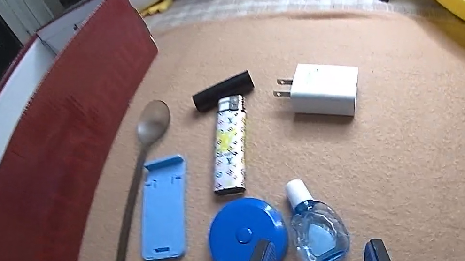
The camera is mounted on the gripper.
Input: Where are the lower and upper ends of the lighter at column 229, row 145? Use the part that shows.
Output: column 229, row 195 and column 231, row 94
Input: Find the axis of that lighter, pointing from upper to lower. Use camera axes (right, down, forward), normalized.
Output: [-0.01, 0.81, -0.59]
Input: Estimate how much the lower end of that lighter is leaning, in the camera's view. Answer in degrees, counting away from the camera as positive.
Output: -34
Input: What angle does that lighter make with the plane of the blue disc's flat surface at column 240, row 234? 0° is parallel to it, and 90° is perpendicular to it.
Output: 4°
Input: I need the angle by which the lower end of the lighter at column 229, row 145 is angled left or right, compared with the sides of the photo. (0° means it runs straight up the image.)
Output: left by 1°
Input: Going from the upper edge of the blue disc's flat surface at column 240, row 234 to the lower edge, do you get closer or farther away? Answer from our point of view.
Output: closer
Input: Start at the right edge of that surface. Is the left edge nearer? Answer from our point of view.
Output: no
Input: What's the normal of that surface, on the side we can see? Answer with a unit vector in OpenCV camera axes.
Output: [-0.33, -0.50, -0.80]
